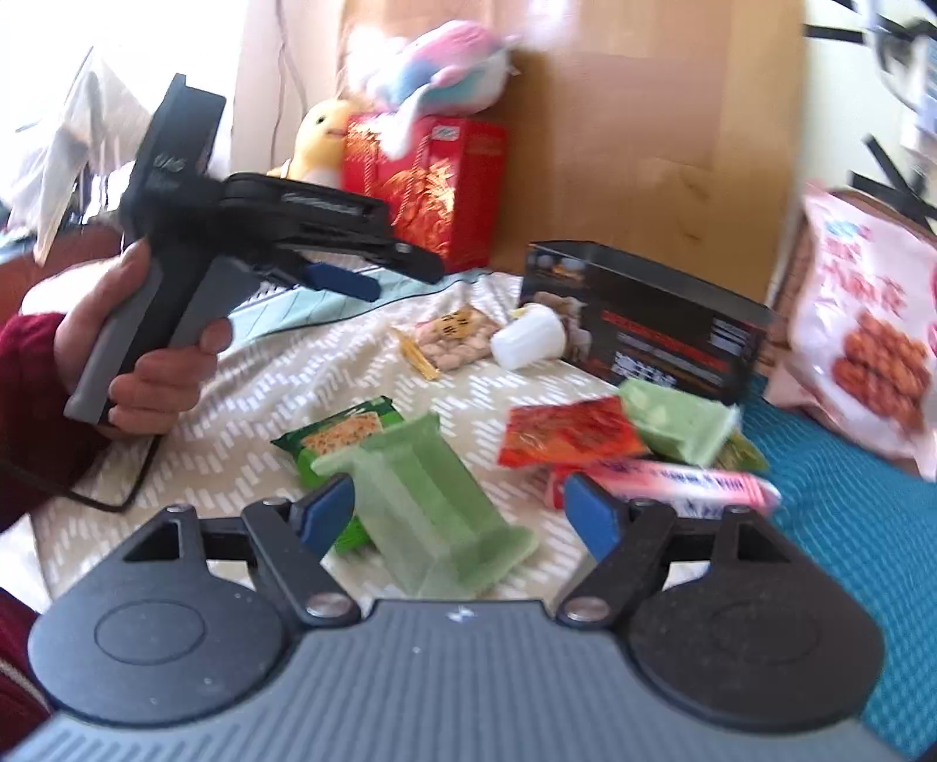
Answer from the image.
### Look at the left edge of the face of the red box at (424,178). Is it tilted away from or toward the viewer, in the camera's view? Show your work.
Normal (right, down, forward): (-0.55, 0.35, -0.76)
Result: away from the viewer

